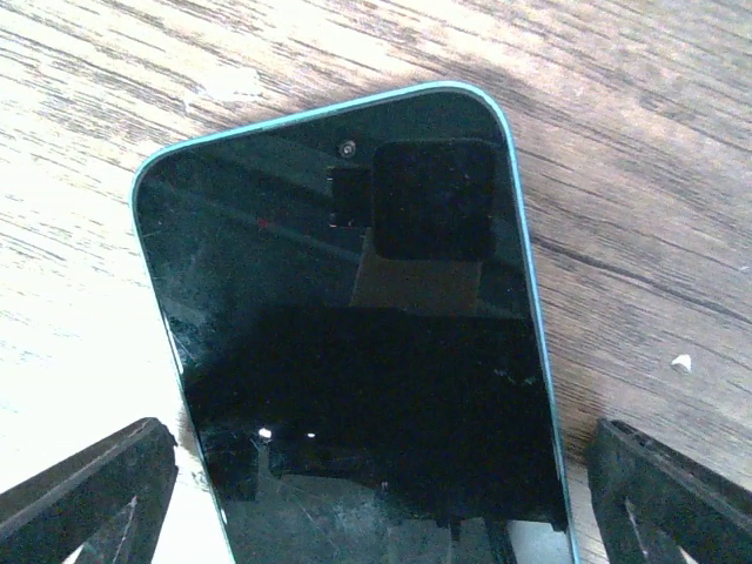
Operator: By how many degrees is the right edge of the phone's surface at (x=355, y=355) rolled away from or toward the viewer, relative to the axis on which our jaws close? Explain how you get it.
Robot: Normal (right, down, forward): x=-0.06, y=0.18, z=-0.98
Line between the fingertips: x=1.00, y=0.00, z=-0.01
Result: toward by 3 degrees
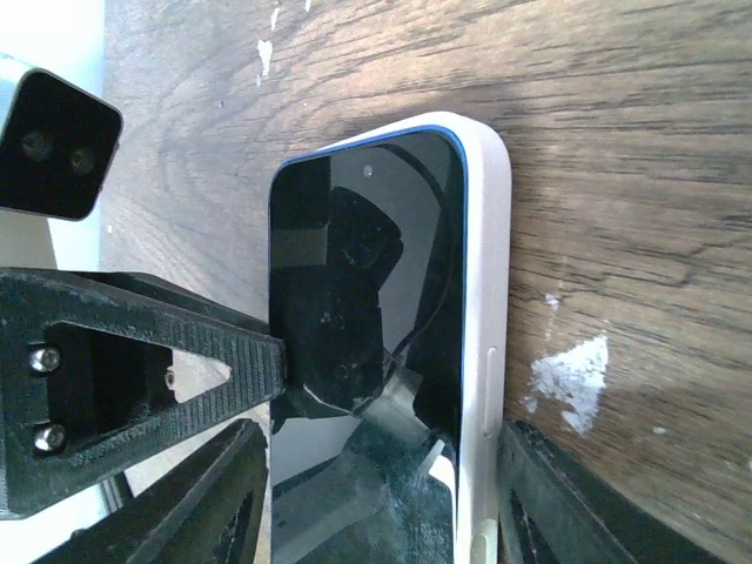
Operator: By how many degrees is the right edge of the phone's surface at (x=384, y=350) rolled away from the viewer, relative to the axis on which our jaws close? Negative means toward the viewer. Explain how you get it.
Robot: Normal (right, down, forward): x=-0.73, y=0.01, z=-0.68
Line between the fingertips: x=1.00, y=0.00, z=-0.01
Result: -46
